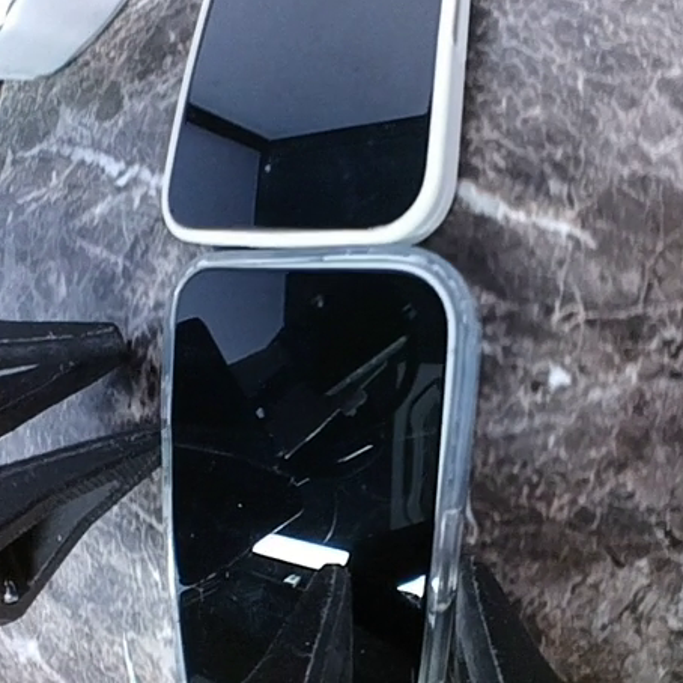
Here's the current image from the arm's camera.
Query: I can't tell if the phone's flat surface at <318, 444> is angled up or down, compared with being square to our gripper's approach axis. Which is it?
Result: Up.
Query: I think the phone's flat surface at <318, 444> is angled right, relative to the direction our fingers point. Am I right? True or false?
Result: False.
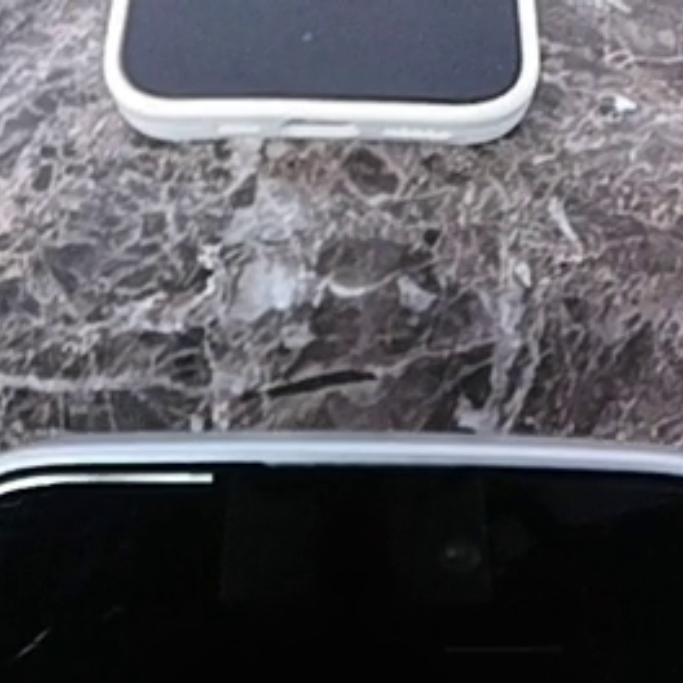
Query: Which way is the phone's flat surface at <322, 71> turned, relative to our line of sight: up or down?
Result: Up.
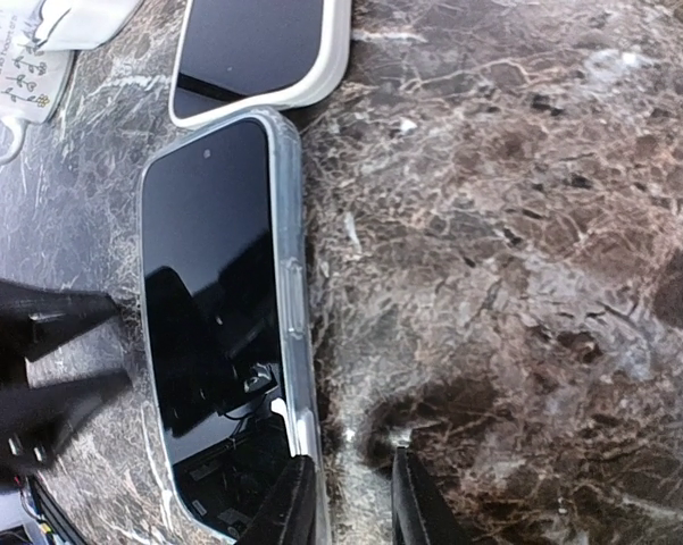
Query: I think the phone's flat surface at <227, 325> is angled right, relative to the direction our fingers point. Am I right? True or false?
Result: False.
